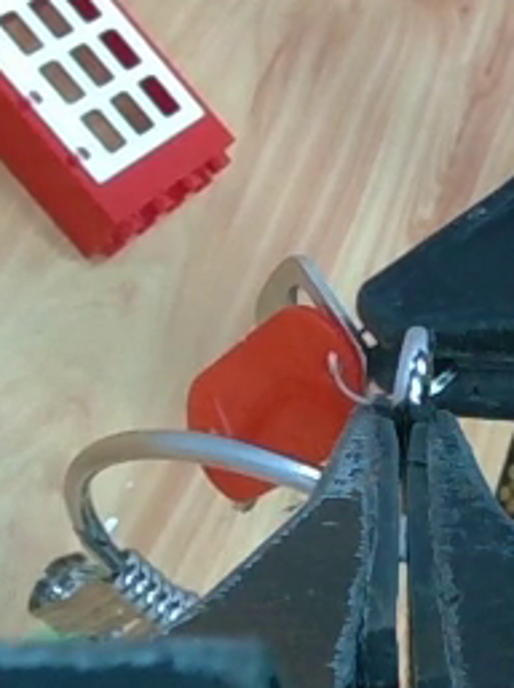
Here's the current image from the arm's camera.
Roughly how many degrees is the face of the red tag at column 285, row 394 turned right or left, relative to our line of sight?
37° left
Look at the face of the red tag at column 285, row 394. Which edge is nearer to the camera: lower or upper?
upper
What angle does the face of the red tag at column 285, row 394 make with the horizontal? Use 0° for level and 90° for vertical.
76°
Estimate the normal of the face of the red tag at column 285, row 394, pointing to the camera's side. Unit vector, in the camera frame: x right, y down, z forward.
[-0.57, 0.37, -0.74]
